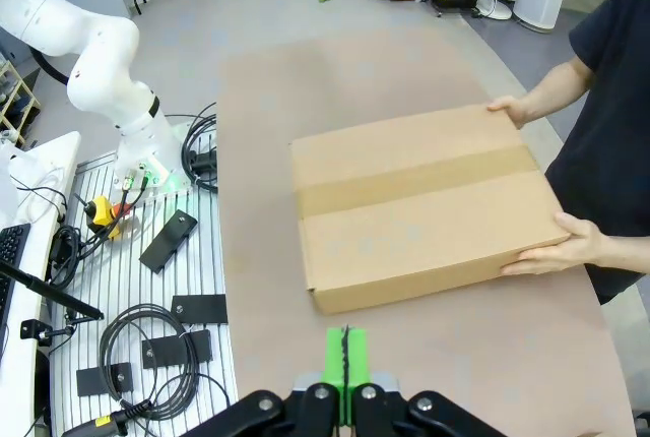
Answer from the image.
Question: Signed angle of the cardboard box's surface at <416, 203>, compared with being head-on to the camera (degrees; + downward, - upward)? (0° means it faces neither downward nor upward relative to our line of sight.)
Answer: -33

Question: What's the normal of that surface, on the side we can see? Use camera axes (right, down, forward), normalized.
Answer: (-0.13, -0.51, -0.85)

